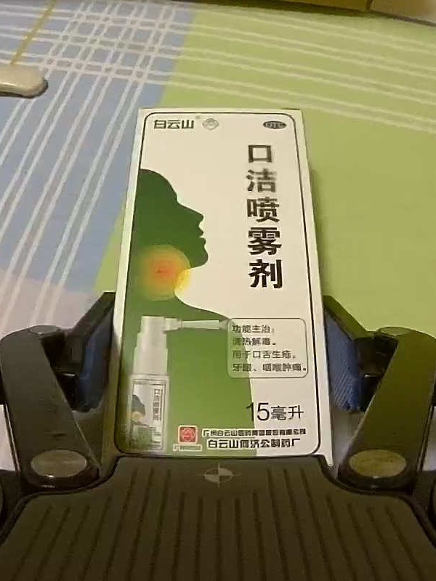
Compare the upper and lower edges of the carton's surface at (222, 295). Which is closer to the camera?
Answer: Lower
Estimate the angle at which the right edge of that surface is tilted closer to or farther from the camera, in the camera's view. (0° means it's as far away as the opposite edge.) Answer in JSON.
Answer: {"direction": "none", "degrees": 0}
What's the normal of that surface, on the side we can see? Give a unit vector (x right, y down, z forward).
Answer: x=0.00, y=-0.39, z=-0.92
